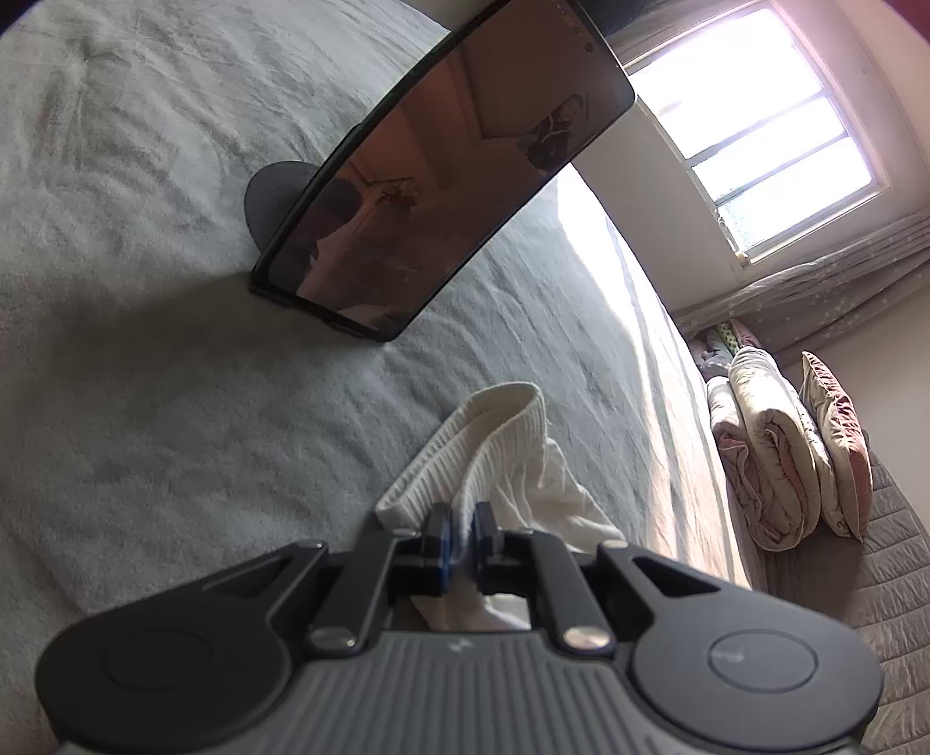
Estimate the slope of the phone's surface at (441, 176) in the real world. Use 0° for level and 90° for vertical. 73°
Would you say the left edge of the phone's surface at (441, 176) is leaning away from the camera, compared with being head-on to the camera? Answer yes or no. no
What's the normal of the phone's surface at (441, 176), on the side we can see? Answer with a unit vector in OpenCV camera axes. [0.38, 0.70, -0.61]
